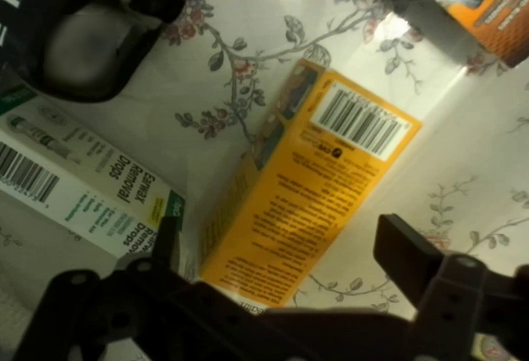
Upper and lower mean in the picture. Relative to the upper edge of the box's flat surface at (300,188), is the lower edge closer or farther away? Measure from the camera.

farther away

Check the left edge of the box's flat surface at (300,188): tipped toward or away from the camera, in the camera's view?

toward the camera

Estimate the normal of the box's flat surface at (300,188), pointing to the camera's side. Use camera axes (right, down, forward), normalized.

x=0.12, y=0.38, z=-0.92

